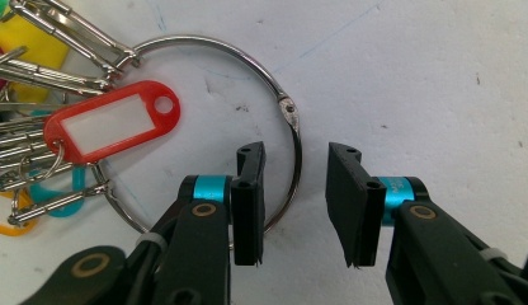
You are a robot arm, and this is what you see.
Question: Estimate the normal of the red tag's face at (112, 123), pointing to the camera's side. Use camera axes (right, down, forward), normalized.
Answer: [0.29, 0.29, -0.91]

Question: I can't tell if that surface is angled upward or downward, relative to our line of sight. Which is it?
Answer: Down

